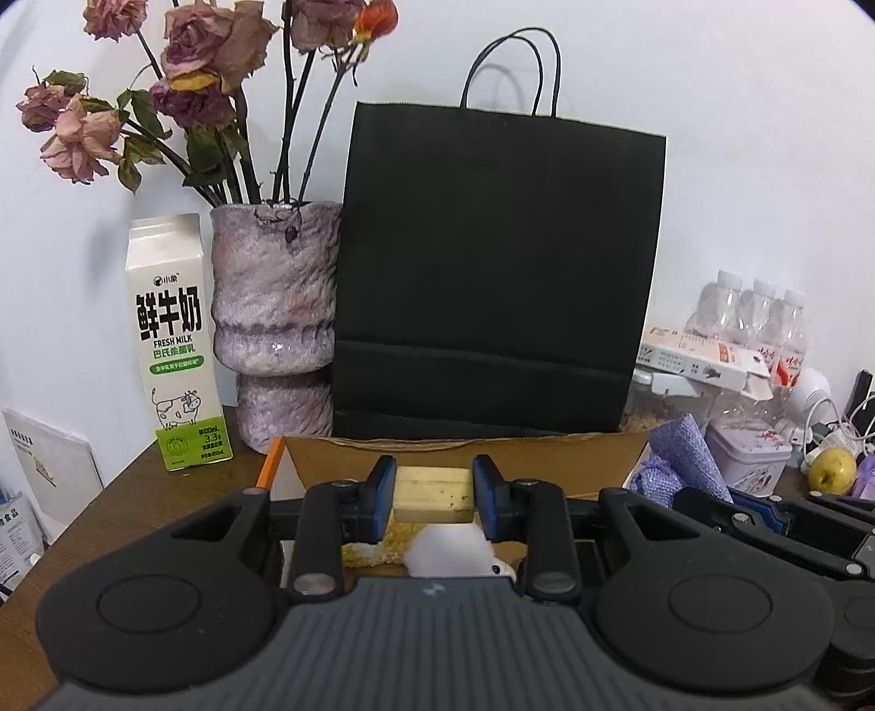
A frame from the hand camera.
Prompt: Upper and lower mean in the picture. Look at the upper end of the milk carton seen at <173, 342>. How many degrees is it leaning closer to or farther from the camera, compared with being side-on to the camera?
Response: 15° closer

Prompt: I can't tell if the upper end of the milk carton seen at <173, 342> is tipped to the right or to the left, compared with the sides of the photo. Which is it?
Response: left

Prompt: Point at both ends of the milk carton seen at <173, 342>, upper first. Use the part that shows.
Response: <160, 216> and <201, 466>

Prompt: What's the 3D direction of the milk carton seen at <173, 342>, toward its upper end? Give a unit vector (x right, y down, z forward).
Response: x=0.02, y=-0.94, z=-0.33

